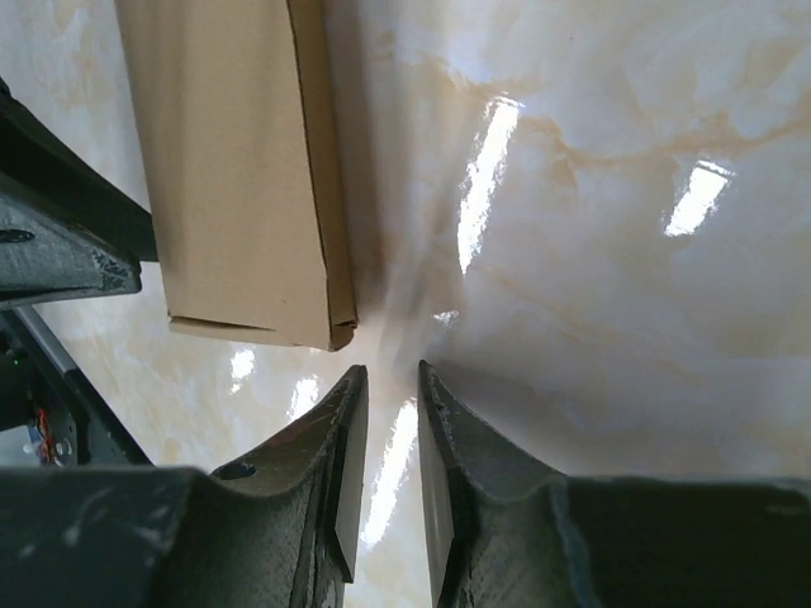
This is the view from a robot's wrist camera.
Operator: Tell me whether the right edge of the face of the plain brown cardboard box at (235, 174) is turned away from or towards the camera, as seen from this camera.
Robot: towards
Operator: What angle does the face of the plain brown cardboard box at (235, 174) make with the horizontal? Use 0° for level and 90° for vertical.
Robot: 2 deg
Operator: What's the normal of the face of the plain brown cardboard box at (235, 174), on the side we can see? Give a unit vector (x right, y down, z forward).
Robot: (-0.63, 0.21, -0.75)
